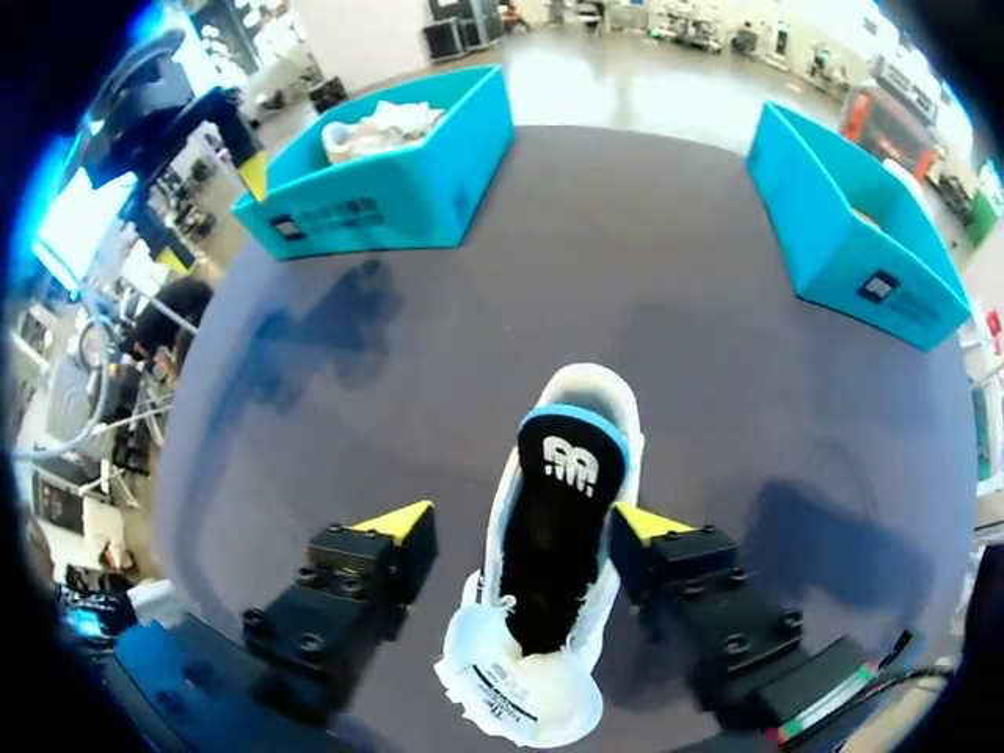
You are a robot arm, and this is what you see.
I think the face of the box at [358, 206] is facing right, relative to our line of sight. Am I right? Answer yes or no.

No

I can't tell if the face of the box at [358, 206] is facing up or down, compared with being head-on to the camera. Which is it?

Down

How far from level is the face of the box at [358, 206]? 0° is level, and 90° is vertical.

89 degrees

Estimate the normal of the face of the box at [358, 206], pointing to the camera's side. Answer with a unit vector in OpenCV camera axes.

[-0.22, 0.92, -0.34]

